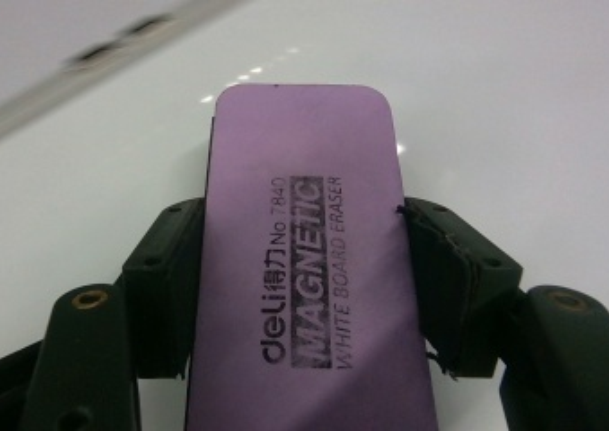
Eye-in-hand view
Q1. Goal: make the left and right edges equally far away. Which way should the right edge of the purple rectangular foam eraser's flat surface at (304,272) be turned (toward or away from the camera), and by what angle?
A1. turn it toward the camera by 6°

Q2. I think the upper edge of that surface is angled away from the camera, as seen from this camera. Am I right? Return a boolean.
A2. true

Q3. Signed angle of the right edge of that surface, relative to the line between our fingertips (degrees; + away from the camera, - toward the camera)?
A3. 1

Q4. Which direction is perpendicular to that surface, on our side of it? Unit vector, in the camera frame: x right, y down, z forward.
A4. (0.11, -0.41, -0.91)

